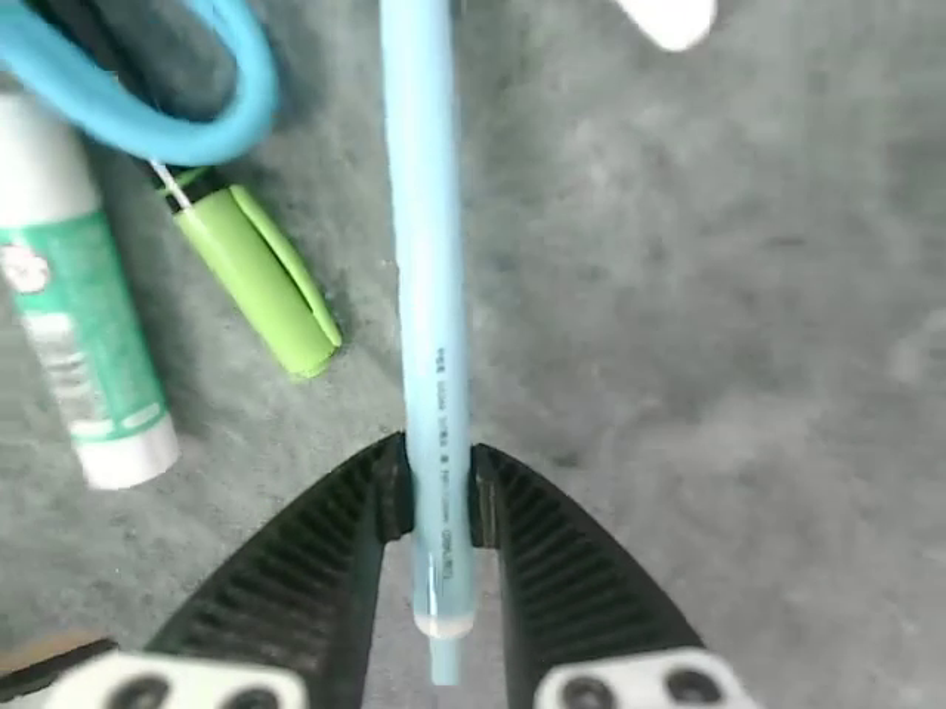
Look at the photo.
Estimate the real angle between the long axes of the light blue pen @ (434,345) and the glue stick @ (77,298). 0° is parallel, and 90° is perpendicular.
9°

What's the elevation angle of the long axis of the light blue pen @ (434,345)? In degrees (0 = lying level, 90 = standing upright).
9°

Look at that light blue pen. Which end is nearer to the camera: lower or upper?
the upper end

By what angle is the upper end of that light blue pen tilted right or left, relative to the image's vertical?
left by 3°

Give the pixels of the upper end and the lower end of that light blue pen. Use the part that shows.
(418,0) and (449,684)

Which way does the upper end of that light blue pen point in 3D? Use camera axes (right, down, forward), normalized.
[-0.03, -0.96, -0.28]

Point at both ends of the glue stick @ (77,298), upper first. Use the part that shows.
(23,91) and (130,486)

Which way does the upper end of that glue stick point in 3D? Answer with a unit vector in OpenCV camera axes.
[-0.01, -0.90, -0.43]

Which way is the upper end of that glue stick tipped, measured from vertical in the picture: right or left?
left

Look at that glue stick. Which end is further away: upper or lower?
the lower end

